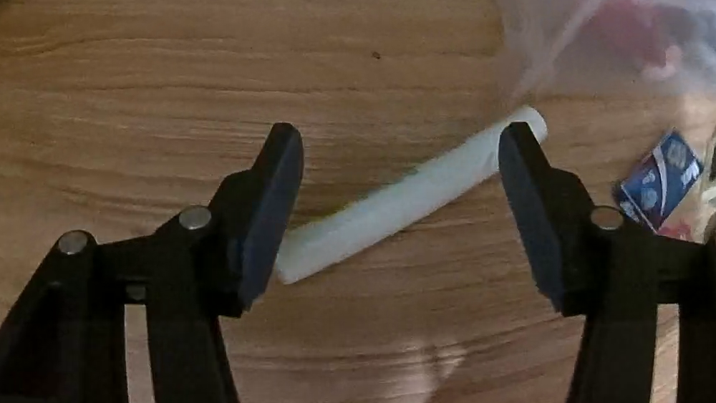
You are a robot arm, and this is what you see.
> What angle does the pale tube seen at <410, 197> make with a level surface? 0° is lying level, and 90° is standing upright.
1 degree
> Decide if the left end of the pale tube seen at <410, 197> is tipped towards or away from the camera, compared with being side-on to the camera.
towards
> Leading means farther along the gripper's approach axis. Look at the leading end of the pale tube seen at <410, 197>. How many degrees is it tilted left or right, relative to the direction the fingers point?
right by 57 degrees
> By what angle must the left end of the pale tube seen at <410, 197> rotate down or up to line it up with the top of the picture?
turn it up by 32 degrees
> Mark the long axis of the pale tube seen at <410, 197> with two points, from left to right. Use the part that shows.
<276, 272> and <538, 111>
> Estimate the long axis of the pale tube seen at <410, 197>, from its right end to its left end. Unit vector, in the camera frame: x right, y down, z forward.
x=-0.84, y=0.49, z=-0.21
